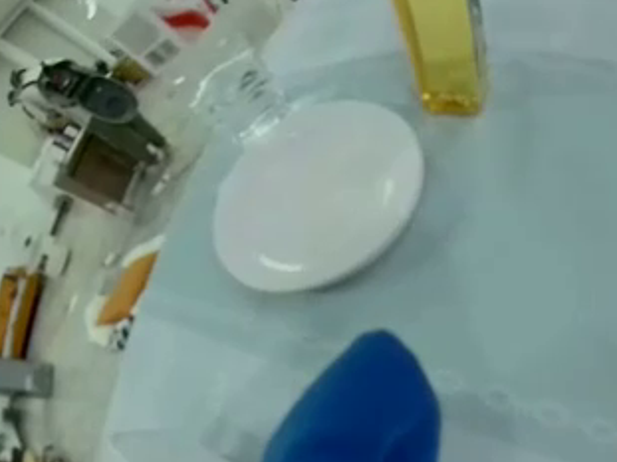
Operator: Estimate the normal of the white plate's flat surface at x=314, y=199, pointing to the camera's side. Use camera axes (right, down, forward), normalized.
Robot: x=-0.48, y=-0.47, z=-0.74
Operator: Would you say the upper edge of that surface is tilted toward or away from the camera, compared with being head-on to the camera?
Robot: Away from the camera.
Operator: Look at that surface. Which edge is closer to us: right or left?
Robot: The right edge.
